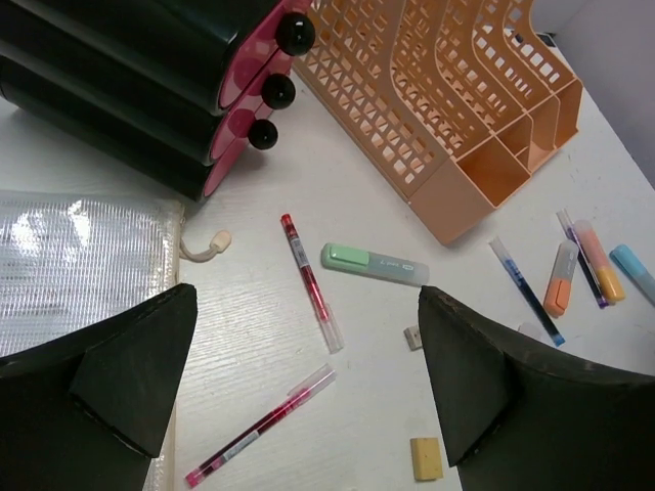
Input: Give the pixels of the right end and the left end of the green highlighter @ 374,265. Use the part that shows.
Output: 429,277 and 321,254
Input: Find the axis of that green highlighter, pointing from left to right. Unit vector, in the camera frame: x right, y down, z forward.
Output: [0.93, 0.20, 0.31]
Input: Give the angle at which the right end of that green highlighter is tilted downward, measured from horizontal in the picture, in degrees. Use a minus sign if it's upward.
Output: 12
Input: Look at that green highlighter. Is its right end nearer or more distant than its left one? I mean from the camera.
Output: More distant
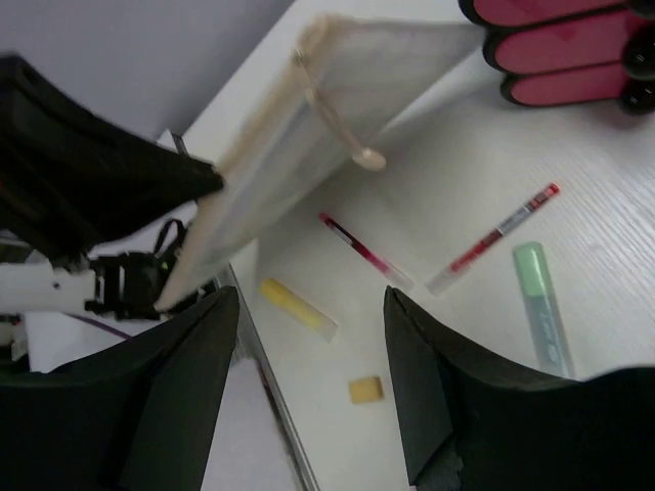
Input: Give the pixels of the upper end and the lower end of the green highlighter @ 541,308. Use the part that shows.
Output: 524,243 and 560,379
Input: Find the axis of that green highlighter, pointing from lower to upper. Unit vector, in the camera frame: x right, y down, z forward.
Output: [-0.17, -0.96, 0.20]
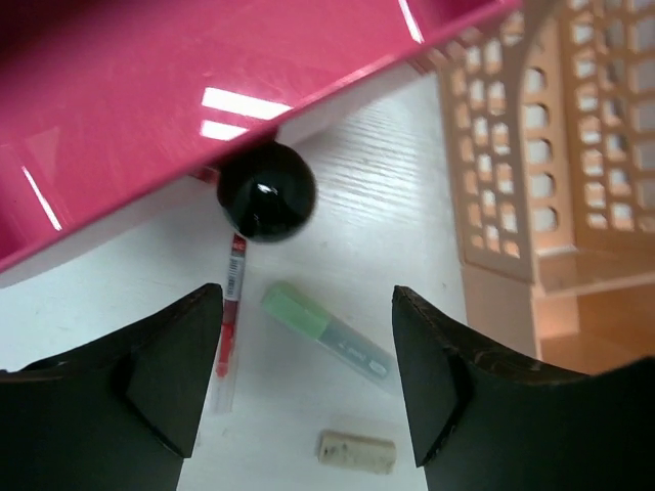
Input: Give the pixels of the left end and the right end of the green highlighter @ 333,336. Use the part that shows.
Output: 269,289 and 402,385
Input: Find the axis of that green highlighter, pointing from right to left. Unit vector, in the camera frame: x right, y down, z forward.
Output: [-0.79, -0.60, -0.15]
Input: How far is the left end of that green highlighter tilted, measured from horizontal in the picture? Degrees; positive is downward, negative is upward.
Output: -36
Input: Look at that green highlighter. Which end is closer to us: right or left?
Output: Left
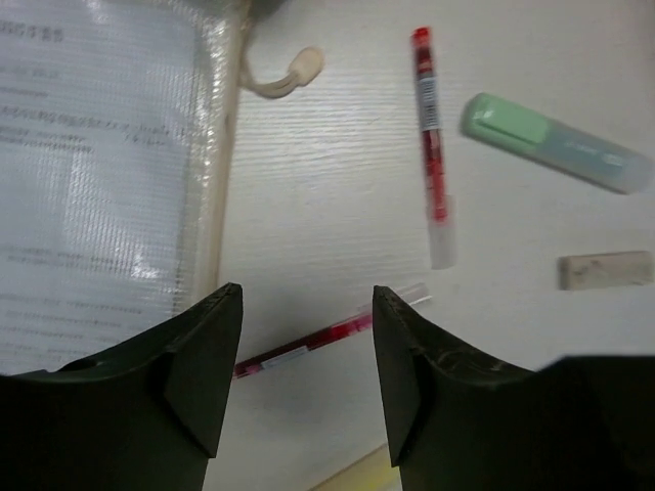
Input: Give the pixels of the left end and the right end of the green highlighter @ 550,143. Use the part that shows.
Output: 465,109 and 649,182
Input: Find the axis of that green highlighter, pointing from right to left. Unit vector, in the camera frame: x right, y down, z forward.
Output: [-0.94, -0.32, -0.13]
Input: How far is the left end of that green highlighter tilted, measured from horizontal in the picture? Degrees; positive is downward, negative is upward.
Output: -22
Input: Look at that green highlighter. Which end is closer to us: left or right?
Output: Left
